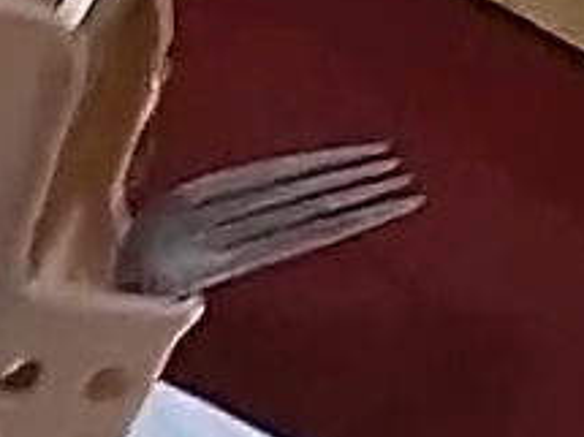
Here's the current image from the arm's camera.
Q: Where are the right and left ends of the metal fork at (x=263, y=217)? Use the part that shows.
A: (x=412, y=170) and (x=113, y=264)
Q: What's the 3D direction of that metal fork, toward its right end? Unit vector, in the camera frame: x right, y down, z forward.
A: [0.95, -0.30, -0.03]
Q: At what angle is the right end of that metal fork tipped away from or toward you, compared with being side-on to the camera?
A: Toward by 3 degrees
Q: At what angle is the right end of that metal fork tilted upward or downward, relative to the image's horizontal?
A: Up by 18 degrees
